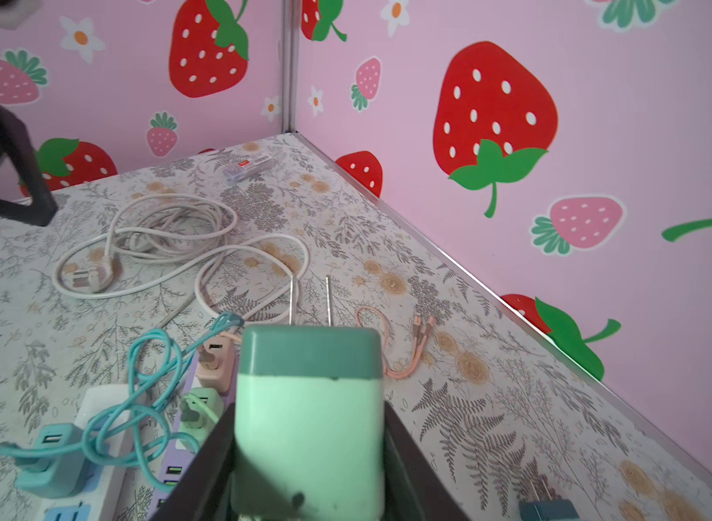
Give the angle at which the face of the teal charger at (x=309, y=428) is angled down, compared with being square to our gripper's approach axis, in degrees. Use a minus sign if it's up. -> -43
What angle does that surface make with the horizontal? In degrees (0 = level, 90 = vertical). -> 28°
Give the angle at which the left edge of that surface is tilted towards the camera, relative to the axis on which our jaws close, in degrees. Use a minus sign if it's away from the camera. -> 0
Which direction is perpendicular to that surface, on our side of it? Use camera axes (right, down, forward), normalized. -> x=0.16, y=-0.26, z=-0.95
